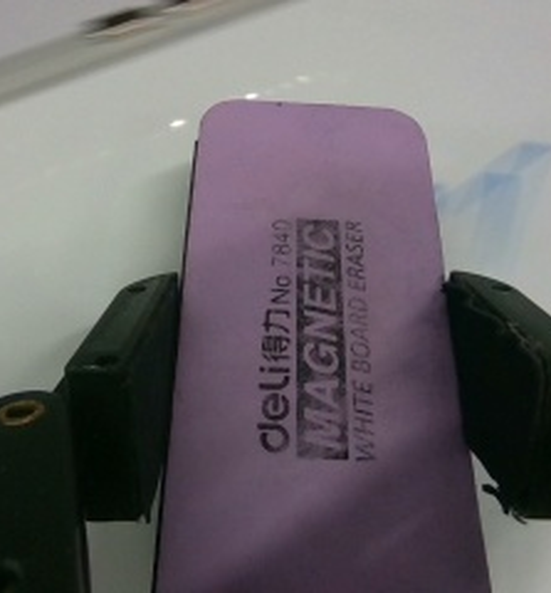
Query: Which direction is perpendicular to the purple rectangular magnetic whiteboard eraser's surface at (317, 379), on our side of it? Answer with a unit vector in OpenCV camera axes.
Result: [0.08, -0.44, -0.89]
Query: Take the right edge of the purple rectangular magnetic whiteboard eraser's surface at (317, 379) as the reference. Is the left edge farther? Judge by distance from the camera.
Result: No
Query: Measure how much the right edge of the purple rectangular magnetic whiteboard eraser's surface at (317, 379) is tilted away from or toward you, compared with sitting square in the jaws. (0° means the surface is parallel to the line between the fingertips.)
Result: 3° away
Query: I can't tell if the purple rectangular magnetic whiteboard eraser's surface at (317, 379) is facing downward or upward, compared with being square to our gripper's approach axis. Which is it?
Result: Up
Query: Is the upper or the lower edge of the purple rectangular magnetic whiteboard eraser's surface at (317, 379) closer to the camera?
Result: Lower
